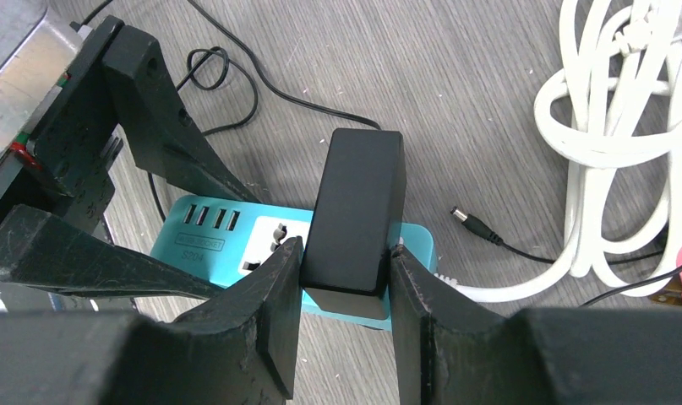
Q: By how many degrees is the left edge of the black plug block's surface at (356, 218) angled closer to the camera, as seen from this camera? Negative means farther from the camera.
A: -7
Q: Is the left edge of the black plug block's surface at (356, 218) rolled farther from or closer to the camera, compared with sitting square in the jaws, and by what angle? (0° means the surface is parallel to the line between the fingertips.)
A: Farther from the camera by 7°
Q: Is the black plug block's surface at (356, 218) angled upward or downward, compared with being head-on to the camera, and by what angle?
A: Upward by 19°
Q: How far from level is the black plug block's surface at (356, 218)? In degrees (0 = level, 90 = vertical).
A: 22°
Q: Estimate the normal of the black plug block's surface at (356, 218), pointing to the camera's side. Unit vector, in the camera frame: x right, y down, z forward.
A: (-0.16, -0.37, -0.92)
